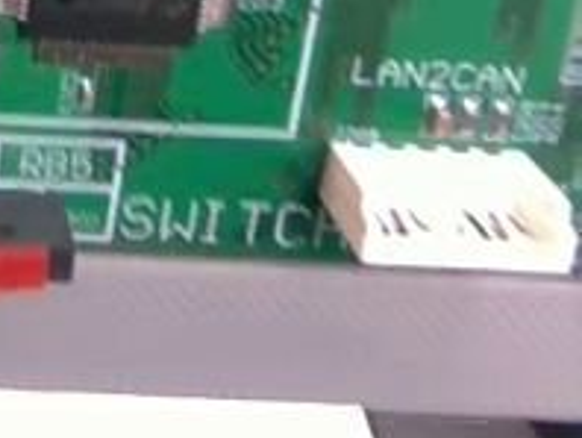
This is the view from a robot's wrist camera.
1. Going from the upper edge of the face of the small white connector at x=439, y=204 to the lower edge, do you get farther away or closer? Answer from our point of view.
closer
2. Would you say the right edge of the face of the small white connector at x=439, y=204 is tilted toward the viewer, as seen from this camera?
no
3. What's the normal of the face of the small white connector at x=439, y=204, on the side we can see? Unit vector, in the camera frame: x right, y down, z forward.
[0.44, -0.33, -0.84]
